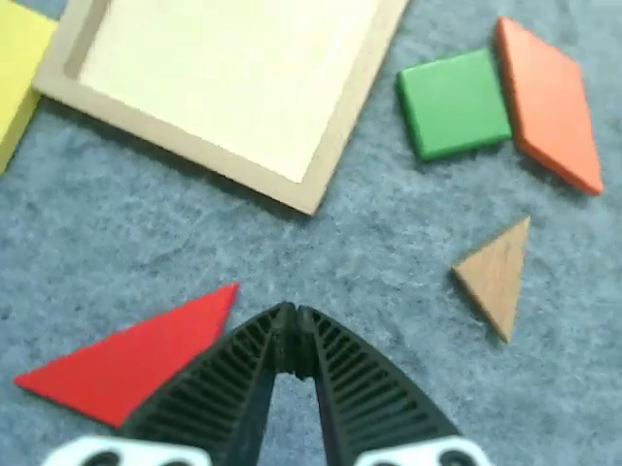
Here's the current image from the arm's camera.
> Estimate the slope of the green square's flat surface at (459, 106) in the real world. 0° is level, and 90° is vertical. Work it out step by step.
Normal (right, down, forward): x=-0.06, y=-0.04, z=-1.00
Up: x=-0.05, y=-0.03, z=-1.00
Result: 1°.
